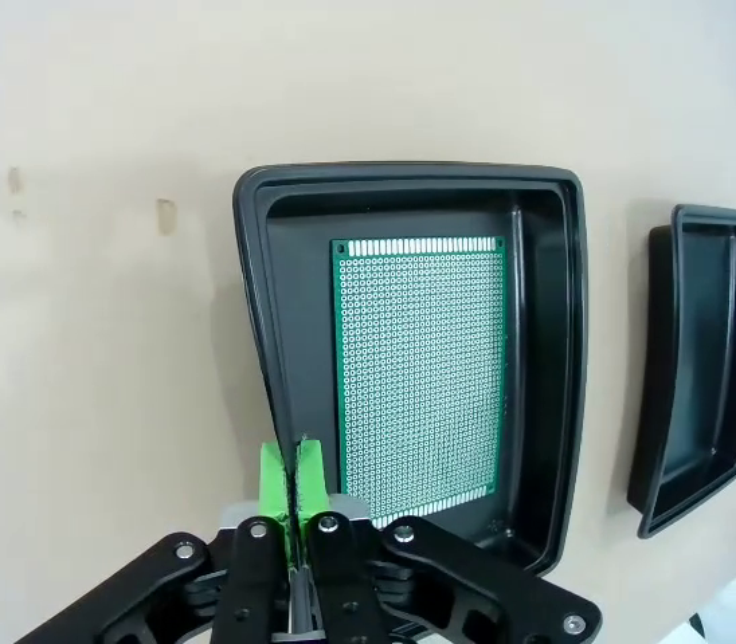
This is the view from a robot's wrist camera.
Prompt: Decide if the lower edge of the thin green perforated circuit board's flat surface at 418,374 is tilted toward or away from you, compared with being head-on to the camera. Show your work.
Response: Normal (right, down, forward): [0.42, 0.14, -0.90]
Result: Away from me.

